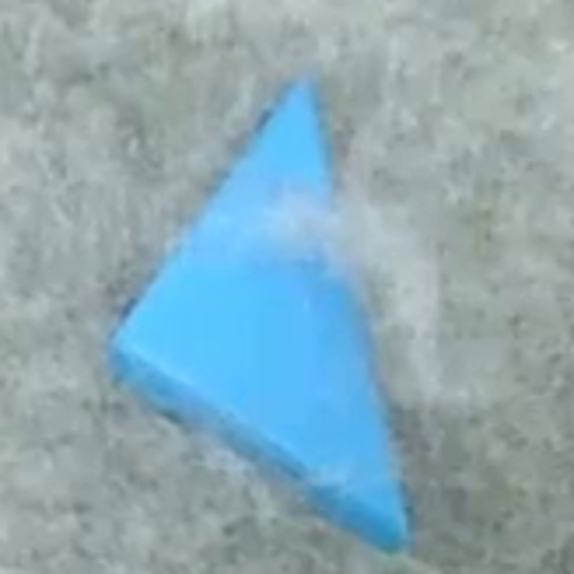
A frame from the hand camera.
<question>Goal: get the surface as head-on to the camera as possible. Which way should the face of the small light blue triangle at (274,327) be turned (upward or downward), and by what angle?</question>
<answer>turn it 27° down</answer>
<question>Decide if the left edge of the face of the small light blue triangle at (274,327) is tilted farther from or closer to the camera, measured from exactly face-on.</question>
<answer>closer</answer>
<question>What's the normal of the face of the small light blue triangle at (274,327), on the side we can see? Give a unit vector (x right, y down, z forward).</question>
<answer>x=0.33, y=-0.45, z=-0.83</answer>
